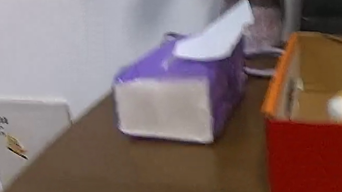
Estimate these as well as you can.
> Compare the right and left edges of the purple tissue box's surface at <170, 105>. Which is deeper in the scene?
the left edge
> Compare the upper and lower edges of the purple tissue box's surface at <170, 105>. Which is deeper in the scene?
the lower edge
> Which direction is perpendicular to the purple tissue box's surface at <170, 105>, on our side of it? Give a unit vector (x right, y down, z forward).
(-0.37, 0.38, -0.85)
